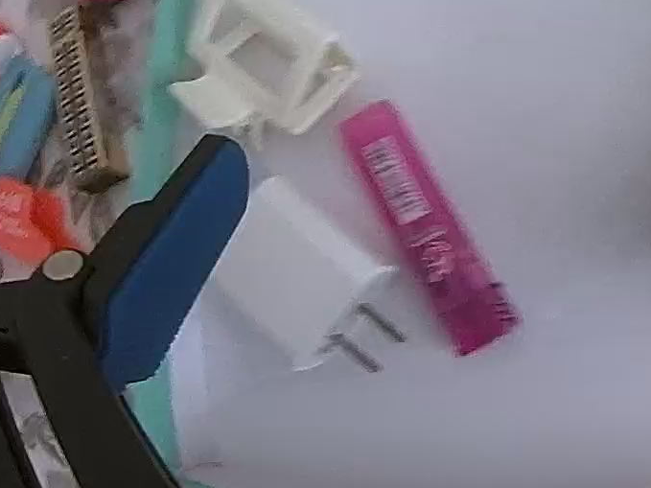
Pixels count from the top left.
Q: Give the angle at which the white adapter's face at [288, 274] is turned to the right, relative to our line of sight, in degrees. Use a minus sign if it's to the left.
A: -25
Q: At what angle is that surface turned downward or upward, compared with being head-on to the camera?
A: 0 degrees
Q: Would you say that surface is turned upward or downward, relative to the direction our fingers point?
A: Up
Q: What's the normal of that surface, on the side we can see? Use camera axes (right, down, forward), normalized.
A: x=-0.37, y=-0.04, z=-0.93
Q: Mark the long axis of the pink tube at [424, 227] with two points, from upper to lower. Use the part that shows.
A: [362, 107] and [491, 344]
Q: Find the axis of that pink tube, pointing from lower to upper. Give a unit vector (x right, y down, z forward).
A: x=-0.39, y=-0.90, z=0.20
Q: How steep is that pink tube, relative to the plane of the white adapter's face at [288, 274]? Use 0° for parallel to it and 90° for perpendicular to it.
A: 0 degrees
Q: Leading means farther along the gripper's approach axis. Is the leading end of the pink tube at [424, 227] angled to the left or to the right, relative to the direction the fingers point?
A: Left
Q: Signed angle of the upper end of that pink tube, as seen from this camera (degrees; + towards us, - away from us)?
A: -10
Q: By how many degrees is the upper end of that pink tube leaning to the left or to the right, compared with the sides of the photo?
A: Left by 29 degrees
